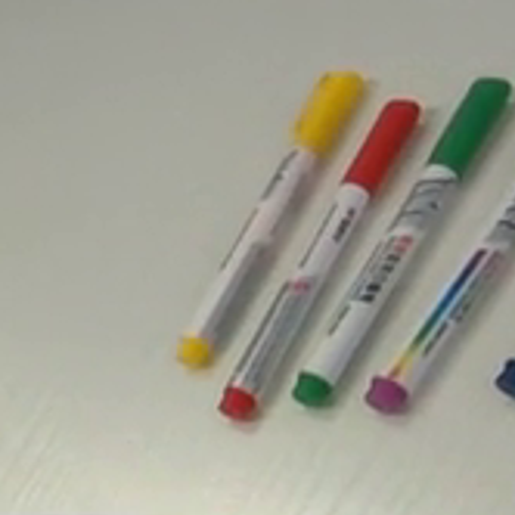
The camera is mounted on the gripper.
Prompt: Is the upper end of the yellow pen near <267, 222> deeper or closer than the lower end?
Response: Deeper.

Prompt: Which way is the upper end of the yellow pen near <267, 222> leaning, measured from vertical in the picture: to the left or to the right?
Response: To the right.

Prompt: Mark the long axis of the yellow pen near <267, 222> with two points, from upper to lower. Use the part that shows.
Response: <348, 72> and <189, 365>

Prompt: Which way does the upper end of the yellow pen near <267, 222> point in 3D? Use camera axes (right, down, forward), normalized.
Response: [0.37, -0.77, 0.52]

